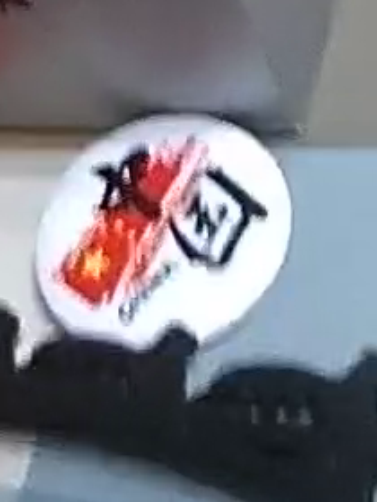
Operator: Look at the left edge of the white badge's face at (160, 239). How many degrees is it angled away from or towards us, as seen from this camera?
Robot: 20 degrees away from us
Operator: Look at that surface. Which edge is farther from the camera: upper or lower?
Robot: the upper edge
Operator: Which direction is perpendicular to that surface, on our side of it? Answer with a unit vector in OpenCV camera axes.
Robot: (-0.28, -0.45, -0.85)
